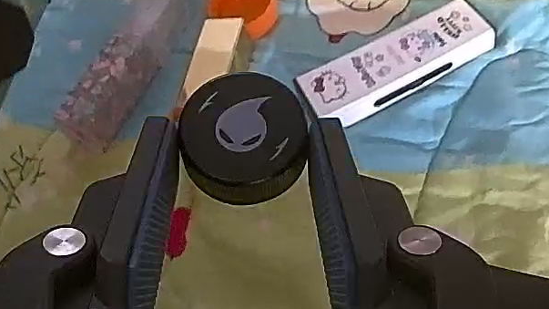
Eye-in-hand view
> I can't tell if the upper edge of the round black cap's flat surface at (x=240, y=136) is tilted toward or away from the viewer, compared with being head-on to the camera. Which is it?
Away from the viewer
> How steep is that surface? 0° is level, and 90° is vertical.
13°
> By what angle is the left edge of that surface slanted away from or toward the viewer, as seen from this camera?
Away from the viewer by 11°
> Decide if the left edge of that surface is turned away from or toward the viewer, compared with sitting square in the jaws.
Away from the viewer
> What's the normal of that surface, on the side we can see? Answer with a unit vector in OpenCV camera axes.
(-0.13, -0.34, -0.93)
